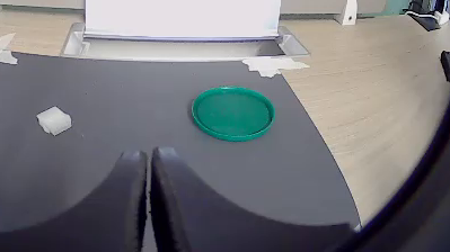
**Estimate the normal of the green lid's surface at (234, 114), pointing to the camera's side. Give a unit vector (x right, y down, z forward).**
[0.15, -0.73, -0.66]

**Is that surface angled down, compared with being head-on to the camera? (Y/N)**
N

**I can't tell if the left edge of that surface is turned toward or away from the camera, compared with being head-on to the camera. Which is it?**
Toward

